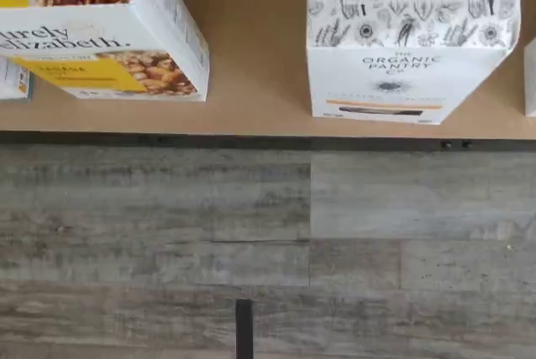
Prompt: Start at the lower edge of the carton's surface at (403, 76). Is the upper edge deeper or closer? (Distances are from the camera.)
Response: Closer

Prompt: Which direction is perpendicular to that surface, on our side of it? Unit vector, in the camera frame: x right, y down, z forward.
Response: [-0.06, 0.99, -0.13]

